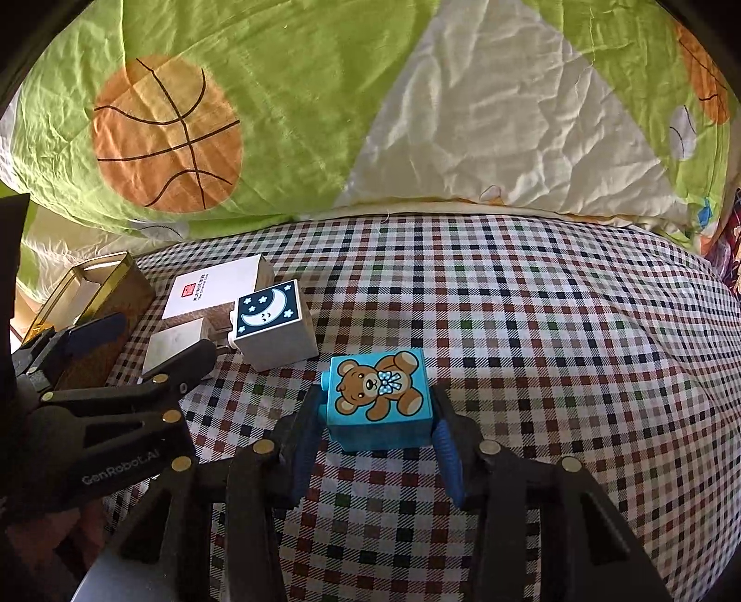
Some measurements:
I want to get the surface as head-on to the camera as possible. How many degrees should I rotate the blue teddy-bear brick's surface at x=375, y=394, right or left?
turn it 5 deg right
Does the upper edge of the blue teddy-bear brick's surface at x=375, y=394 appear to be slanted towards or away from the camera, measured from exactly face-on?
away
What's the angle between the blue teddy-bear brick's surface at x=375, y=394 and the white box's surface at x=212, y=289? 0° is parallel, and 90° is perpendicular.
10 deg
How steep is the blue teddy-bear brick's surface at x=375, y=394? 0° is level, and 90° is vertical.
5 deg
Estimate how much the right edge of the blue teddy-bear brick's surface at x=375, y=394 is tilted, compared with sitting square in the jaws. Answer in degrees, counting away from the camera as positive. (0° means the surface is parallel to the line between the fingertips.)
-5
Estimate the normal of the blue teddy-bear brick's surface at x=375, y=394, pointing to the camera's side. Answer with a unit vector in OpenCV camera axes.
[-0.09, -0.73, -0.67]
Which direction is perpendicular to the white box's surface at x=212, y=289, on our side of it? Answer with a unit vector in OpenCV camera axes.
[-0.11, -0.61, -0.78]
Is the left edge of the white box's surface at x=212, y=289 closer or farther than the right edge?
farther
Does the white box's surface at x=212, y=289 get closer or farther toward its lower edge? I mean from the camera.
closer
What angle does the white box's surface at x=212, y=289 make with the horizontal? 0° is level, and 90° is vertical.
5 deg
